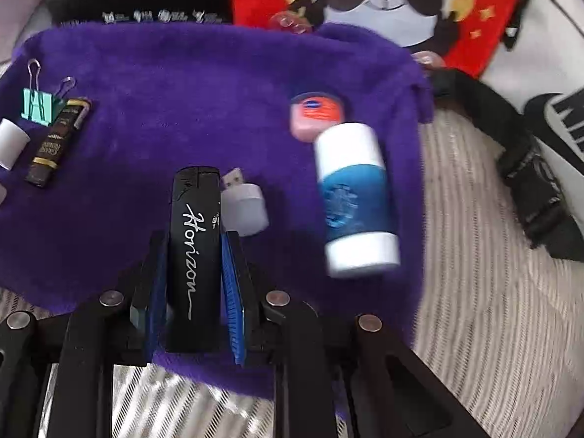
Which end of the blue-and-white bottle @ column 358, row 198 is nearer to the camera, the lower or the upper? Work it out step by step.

Ends: upper column 345, row 121; lower column 364, row 276
Axis, lower to upper (right, down, forward): [-0.02, -0.94, 0.35]
Result: The lower end

